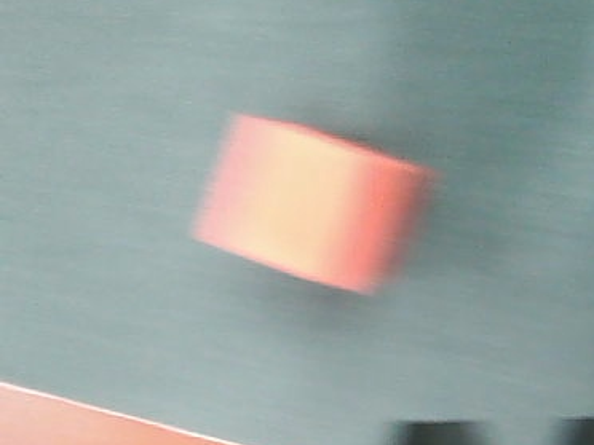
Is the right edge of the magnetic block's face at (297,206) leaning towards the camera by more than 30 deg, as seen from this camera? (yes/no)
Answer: no
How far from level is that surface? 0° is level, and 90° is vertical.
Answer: 1 deg
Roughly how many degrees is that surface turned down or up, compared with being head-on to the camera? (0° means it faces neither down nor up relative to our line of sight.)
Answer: up by 1 deg
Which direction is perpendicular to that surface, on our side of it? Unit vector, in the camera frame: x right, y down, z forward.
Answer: [-0.35, 0.00, -0.94]
